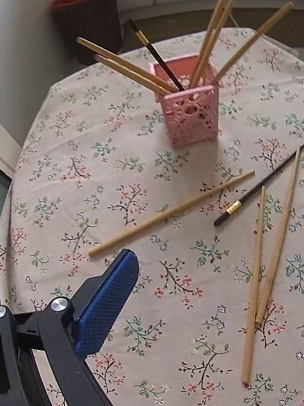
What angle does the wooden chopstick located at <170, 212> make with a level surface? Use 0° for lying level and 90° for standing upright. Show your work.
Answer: Ends: left <88, 253>; right <254, 171>
Axis, right to left (right, down, forward): (-0.90, 0.44, 0.04)
Up: (-0.23, -0.37, -0.90)
Result: 1°
